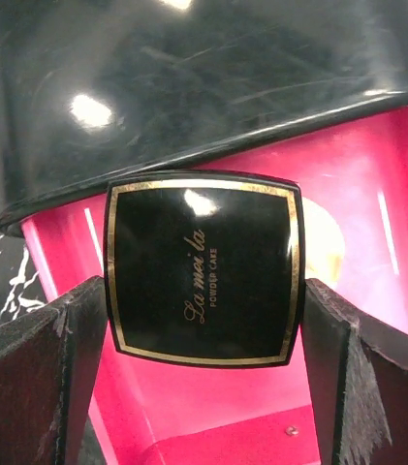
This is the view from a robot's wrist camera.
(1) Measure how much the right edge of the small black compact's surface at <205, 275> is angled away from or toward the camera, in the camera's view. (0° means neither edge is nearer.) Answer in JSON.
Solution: {"direction": "toward", "degrees": 6}
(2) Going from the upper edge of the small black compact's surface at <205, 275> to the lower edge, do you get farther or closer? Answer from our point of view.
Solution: farther
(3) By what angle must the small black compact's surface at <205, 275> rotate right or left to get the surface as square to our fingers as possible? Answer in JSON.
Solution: {"turn": "right", "degrees": 5}
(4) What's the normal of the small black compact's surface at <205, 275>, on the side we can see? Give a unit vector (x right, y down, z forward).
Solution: x=-0.10, y=0.12, z=-0.99
